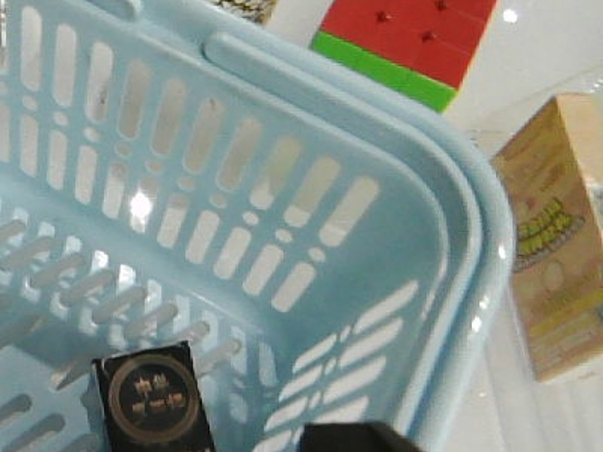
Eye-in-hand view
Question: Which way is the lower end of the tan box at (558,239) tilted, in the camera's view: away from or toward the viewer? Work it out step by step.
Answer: Ends: lower (565,381); upper (550,96)
Axis, upper to lower (right, down, forward): (0.02, 0.98, -0.20)
Result: Toward the viewer.

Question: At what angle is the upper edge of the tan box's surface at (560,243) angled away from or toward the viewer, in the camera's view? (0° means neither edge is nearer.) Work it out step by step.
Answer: Normal (right, down, forward): (-0.94, -0.04, -0.34)
Result: Away from the viewer by 4°.

